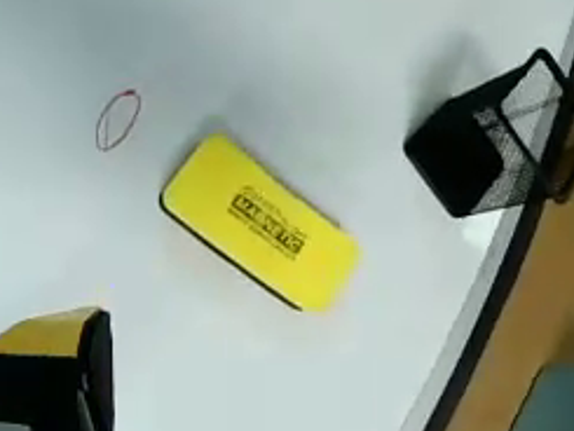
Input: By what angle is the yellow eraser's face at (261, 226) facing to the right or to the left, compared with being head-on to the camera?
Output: Right by 18°
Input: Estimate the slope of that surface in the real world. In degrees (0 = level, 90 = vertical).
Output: 1°
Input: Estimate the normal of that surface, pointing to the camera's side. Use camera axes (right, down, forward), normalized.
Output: (0.36, -0.10, -0.93)
